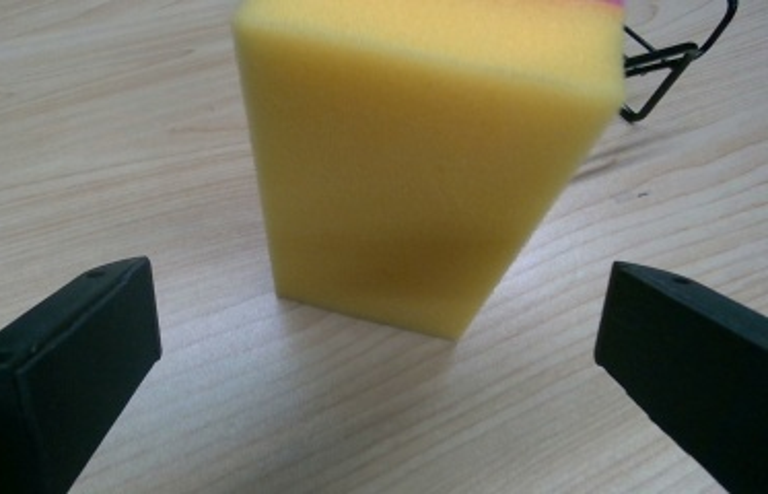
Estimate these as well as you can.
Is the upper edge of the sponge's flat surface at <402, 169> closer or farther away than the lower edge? closer
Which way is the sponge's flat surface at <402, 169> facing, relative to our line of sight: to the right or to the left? left
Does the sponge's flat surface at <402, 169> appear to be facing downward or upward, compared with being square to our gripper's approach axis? down
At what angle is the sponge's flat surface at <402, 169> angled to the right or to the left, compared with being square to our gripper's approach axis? left by 18 degrees
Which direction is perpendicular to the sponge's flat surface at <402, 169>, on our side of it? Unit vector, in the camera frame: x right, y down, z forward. [-0.18, 0.81, -0.55]
